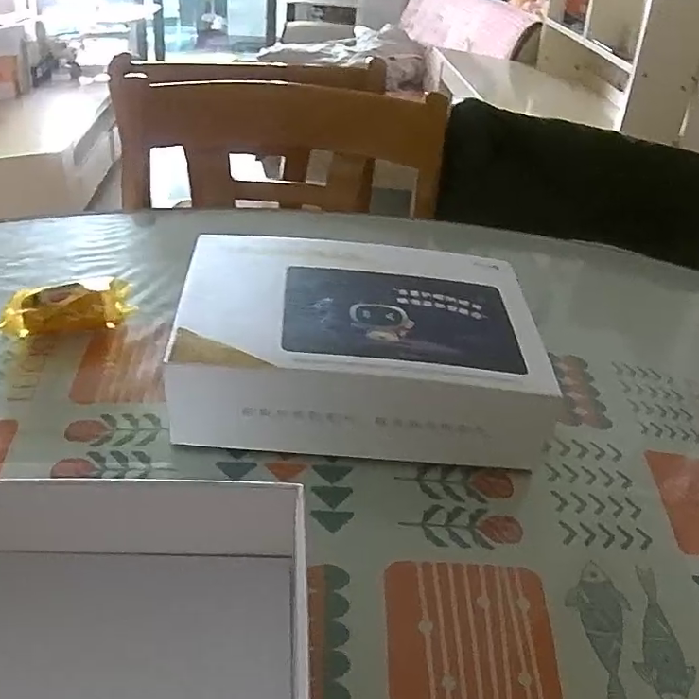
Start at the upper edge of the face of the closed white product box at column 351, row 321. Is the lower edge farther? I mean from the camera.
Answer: No.
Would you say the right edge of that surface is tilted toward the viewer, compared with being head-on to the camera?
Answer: No.
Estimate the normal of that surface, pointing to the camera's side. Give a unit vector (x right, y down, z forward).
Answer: [0.11, -0.80, -0.59]
